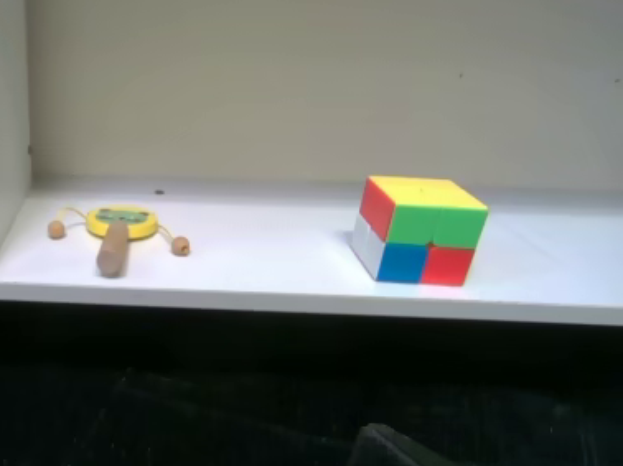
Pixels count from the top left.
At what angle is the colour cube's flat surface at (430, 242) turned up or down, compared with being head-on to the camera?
30° down

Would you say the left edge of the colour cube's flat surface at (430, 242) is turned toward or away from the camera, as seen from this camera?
Toward the camera

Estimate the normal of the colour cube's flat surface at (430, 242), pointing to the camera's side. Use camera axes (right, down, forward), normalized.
(0.17, 0.45, -0.88)

